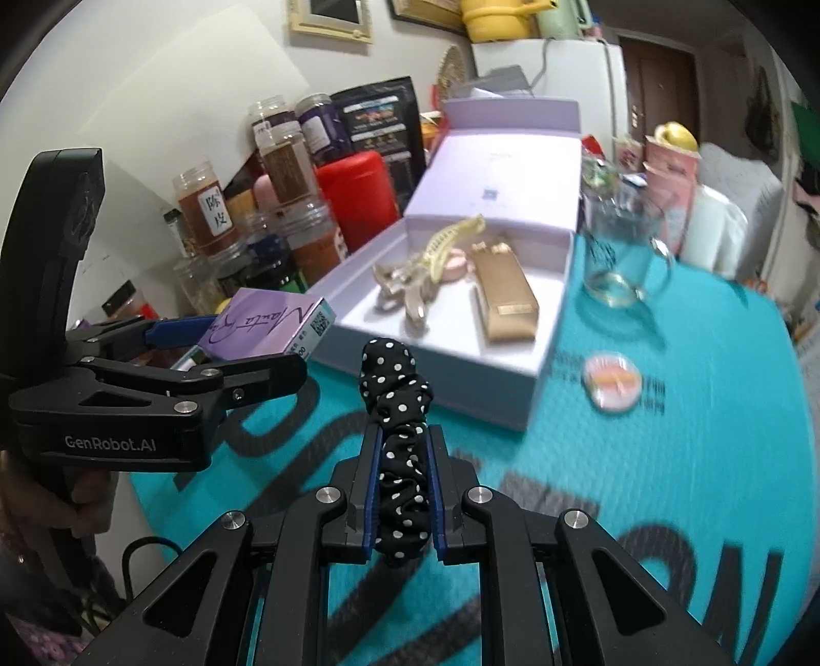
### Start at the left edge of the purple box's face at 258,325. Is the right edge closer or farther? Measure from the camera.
Closer.

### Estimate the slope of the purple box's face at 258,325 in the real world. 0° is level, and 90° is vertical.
13°.

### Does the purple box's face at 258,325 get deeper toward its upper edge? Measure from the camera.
Yes.

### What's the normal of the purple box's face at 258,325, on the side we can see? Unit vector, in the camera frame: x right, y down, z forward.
x=-0.32, y=-0.61, z=-0.73

